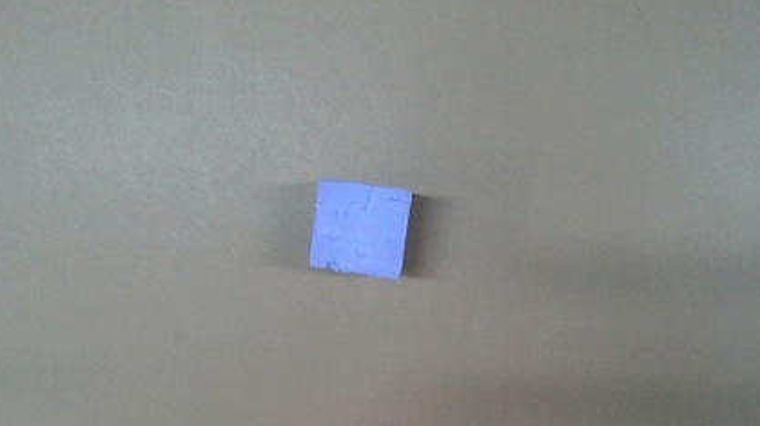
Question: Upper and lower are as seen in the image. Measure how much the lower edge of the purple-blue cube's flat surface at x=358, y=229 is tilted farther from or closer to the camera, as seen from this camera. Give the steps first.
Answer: Normal (right, down, forward): [-0.04, 0.05, -1.00]
Result: 4 degrees farther

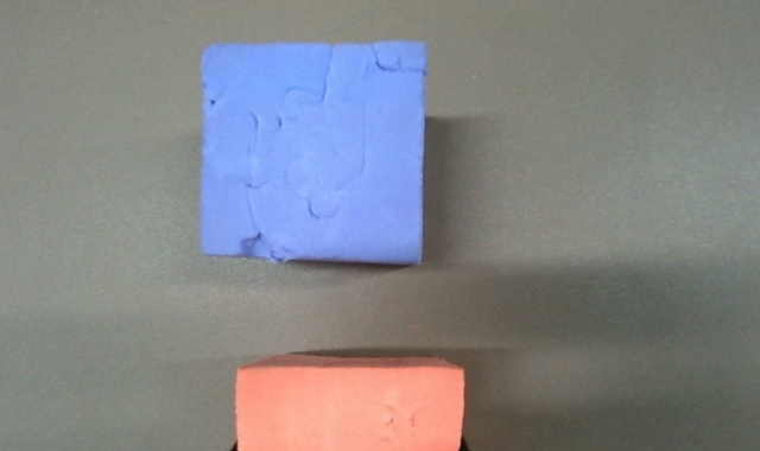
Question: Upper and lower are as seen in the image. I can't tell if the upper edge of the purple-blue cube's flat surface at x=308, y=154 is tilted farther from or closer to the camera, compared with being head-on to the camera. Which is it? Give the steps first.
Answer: Normal (right, down, forward): [-0.06, -0.07, -1.00]
Result: Farther

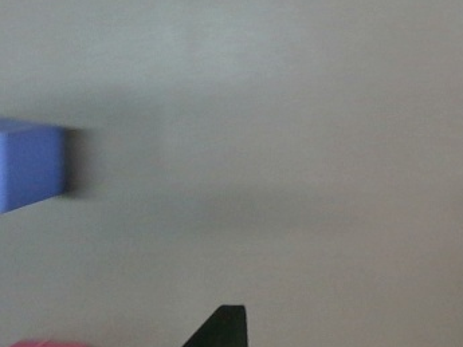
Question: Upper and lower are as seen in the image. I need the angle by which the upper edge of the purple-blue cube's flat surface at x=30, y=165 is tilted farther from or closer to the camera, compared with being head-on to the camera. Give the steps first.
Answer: Normal (right, down, forward): [0.92, 0.11, -0.36]
Result: 10 degrees closer

